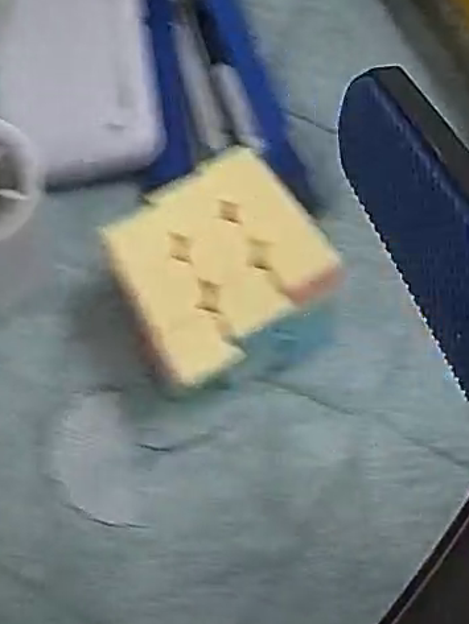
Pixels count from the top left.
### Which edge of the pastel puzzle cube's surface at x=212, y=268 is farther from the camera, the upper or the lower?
upper

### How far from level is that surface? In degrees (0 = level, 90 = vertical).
11°

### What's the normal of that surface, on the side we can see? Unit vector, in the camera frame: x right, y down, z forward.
[0.00, -0.20, -0.98]

